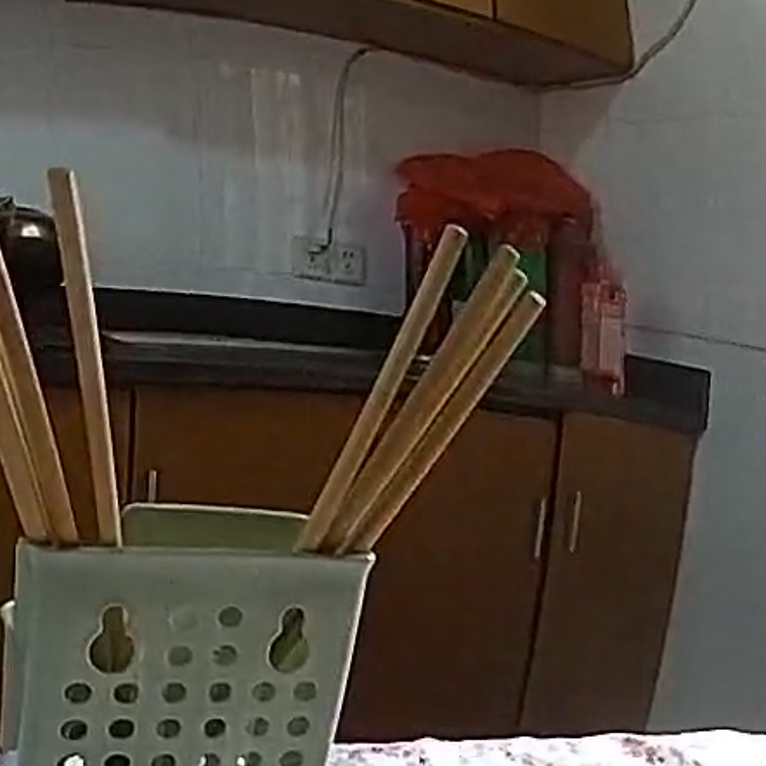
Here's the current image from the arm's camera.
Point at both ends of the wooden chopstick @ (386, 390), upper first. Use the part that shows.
(459, 226) and (304, 553)
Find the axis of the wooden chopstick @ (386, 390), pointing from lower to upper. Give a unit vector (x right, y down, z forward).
x=0.46, y=-0.89, z=-0.06
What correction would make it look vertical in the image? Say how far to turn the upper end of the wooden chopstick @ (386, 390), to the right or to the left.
Turn it left by 25 degrees
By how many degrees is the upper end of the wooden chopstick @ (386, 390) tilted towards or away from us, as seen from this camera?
Towards by 4 degrees
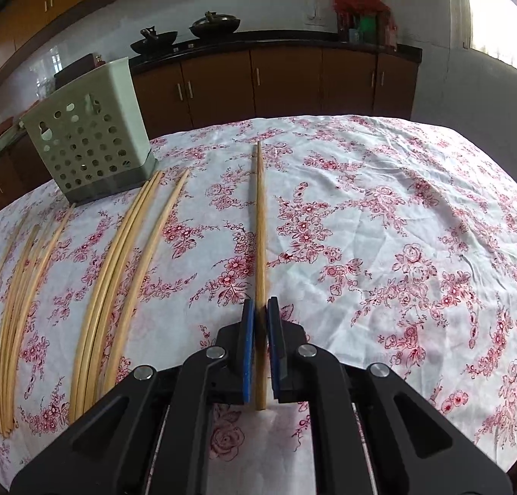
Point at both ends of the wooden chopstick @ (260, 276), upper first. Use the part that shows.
(260, 141) and (260, 410)
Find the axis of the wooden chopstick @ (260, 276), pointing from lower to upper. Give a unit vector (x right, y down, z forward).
x=0.01, y=-0.76, z=0.65
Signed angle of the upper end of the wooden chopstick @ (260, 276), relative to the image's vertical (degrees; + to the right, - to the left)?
0
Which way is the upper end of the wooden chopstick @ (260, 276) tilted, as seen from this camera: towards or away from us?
Away
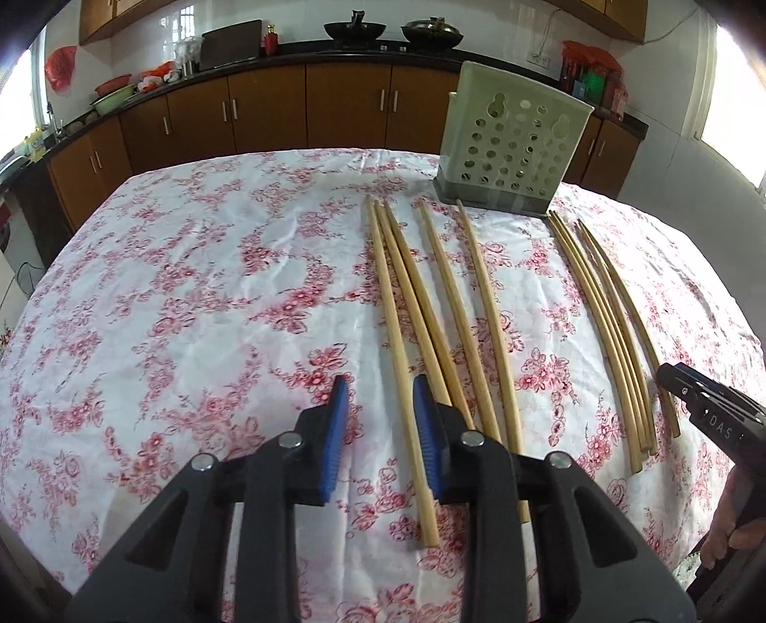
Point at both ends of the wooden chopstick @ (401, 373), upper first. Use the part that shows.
(368, 197) and (431, 547)
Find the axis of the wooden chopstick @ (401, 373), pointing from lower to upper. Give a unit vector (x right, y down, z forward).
x=-0.13, y=-0.78, z=0.62
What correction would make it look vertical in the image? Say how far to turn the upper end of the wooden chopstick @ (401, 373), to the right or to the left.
Turn it right by 10 degrees
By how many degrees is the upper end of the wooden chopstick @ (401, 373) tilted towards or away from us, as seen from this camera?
Away by 39 degrees
